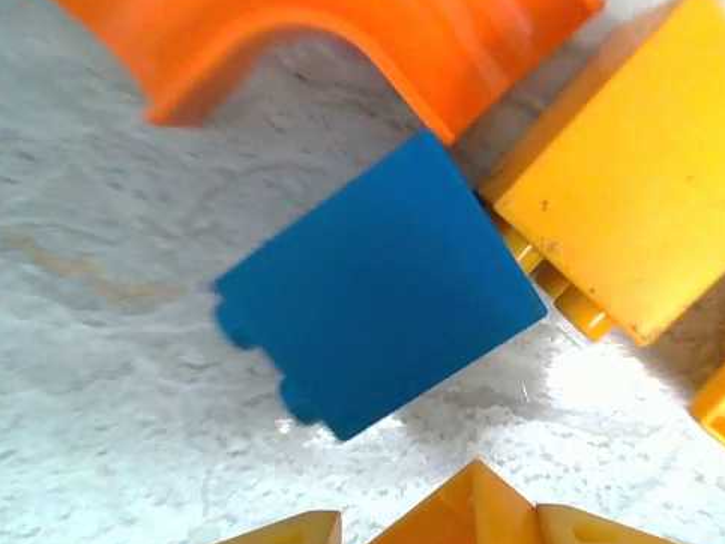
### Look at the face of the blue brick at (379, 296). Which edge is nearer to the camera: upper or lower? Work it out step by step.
Normal (right, down, forward): (-0.10, 0.21, -0.97)
Result: The upper edge.

